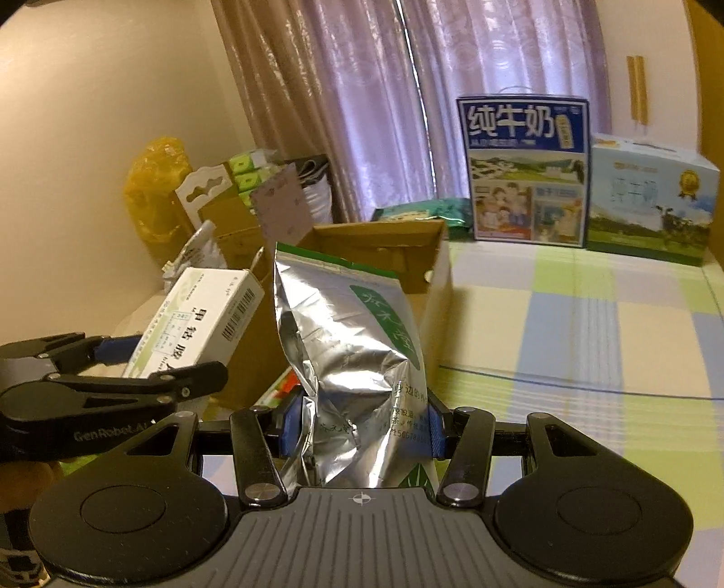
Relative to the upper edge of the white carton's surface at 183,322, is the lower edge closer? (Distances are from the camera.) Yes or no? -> yes
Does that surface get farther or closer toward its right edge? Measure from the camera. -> closer
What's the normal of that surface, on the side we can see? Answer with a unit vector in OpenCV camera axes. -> (-0.24, -0.61, -0.75)
